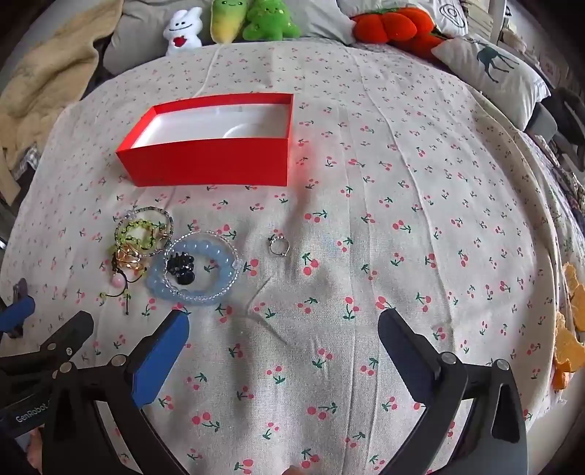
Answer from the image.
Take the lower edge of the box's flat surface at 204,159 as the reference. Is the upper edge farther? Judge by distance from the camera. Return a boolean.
false
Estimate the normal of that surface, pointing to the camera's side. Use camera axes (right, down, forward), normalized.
(-0.06, 0.86, -0.50)
